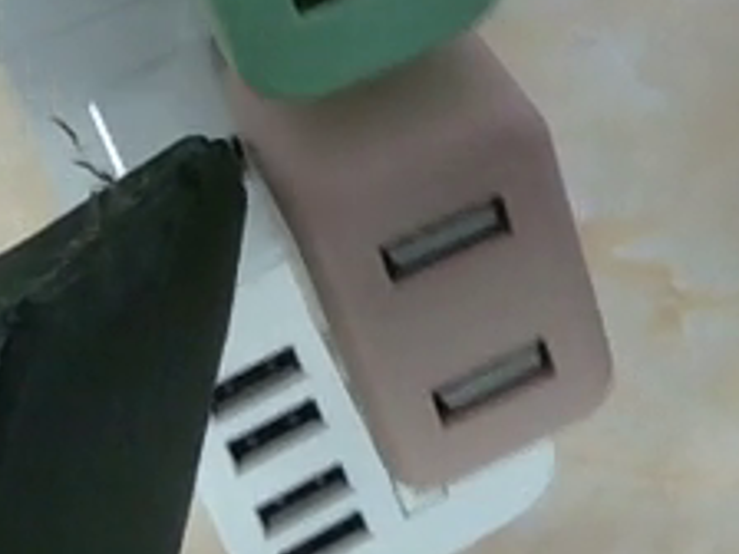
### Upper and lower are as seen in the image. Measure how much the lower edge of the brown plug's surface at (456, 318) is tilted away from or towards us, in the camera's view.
away by 33°

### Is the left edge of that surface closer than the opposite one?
yes

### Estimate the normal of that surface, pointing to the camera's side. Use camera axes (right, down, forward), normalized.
x=0.29, y=0.50, z=-0.82

